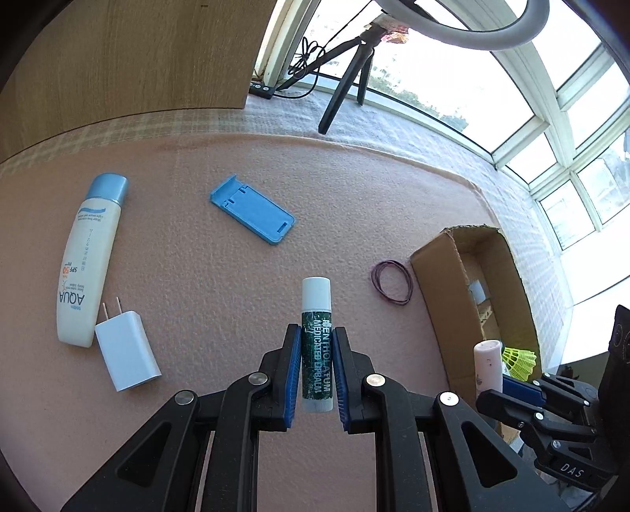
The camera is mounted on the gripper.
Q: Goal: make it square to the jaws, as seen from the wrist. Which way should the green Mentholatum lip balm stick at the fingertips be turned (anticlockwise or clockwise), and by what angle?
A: Turn it 1 deg clockwise
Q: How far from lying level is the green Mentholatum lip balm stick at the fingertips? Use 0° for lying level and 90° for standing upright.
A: 5 deg
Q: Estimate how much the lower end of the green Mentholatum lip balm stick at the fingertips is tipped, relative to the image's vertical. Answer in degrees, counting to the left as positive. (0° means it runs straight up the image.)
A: 0
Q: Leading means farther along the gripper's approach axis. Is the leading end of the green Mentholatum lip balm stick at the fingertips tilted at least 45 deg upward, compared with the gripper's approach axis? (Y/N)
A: Y
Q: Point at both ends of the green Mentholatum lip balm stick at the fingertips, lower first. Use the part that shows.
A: (317, 412) and (316, 277)
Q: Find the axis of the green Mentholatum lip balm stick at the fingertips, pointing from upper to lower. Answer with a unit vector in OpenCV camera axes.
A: x=0.00, y=0.93, z=-0.38
